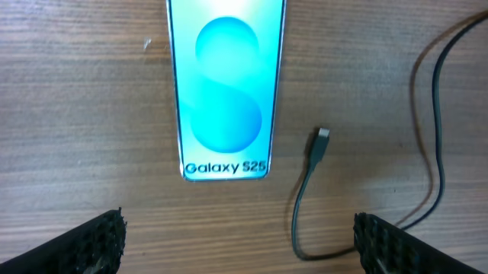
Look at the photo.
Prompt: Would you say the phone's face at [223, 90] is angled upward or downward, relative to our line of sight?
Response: downward

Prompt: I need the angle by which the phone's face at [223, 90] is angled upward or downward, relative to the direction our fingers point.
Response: 0°

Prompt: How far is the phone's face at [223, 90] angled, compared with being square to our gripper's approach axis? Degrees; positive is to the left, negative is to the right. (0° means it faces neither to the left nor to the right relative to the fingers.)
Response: -7

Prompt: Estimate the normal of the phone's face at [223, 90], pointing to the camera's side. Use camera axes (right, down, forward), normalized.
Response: [0.12, 0.44, -0.89]

